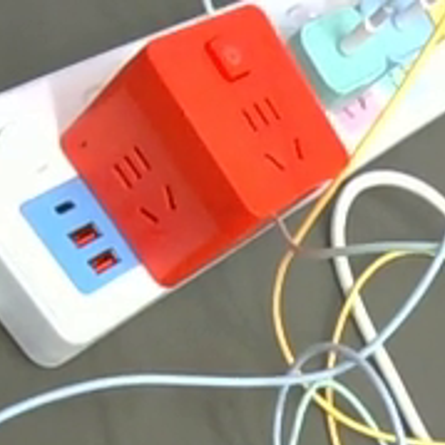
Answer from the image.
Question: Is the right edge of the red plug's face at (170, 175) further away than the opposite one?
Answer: no

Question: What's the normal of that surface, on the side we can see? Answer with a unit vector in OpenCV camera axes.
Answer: (-0.60, 0.36, -0.71)

